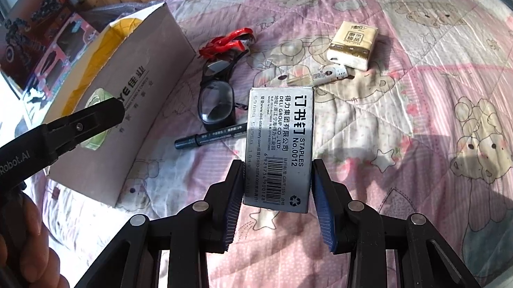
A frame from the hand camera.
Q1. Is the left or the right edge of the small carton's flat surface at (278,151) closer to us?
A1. the right edge

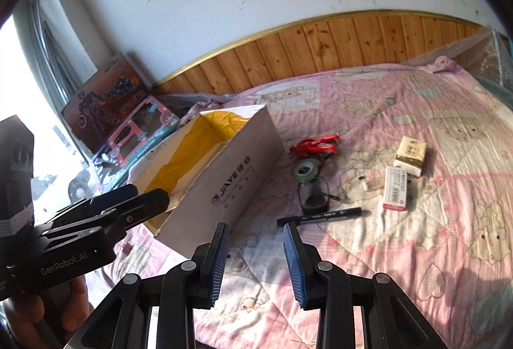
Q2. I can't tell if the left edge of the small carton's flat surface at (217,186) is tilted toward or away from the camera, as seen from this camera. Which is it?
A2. toward the camera

